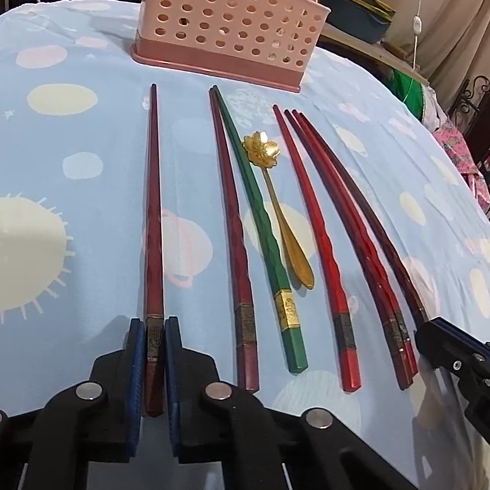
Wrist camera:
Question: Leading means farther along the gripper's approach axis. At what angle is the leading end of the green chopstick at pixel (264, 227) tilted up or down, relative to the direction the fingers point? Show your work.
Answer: Ends: upper (213, 86); lower (299, 372)
Axis, lower to upper (right, down, forward): (-0.20, -0.81, 0.55)
Fingers: (-0.28, -0.27, 0.92)
Result: 39° up

